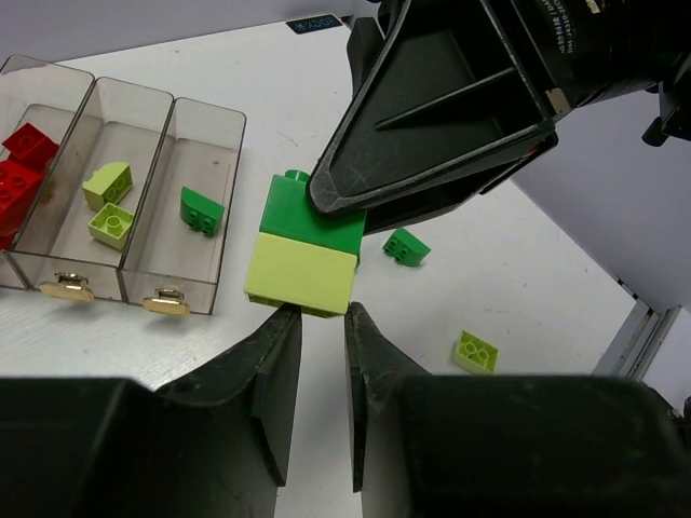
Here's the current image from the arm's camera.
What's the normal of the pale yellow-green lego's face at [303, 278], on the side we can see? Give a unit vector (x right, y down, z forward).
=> x=0.12, y=-0.19, z=-0.97
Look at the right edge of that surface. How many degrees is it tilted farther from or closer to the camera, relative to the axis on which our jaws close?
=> farther from the camera by 6°
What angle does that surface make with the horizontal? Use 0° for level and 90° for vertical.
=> 23°
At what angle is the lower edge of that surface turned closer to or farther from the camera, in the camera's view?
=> closer to the camera by 8°
